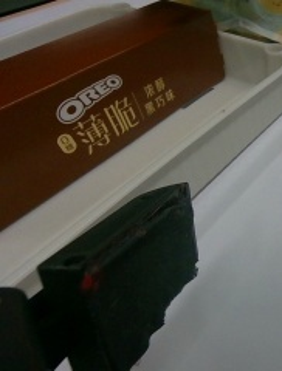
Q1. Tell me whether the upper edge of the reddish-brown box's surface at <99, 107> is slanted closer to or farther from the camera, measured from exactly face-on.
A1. Closer to the camera

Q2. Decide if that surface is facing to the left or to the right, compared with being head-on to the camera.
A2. To the right

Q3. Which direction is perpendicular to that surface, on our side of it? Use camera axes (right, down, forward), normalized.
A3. [0.60, 0.37, -0.71]

